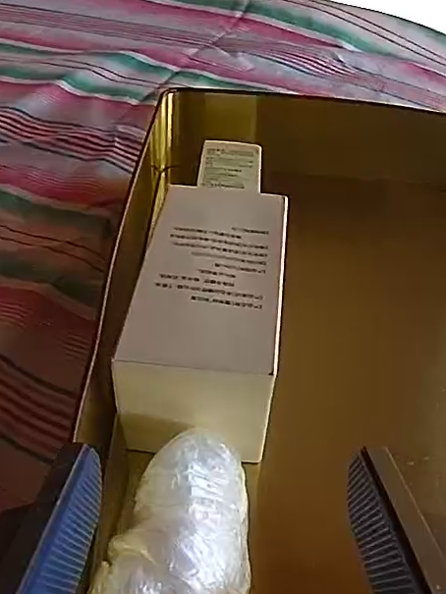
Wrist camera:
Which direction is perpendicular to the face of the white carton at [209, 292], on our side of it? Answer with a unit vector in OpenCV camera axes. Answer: (0.07, -0.70, -0.71)
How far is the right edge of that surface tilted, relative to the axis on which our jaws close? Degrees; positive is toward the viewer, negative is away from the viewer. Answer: -3
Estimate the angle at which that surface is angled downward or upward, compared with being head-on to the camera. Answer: 45° upward
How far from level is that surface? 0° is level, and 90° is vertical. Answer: 2°
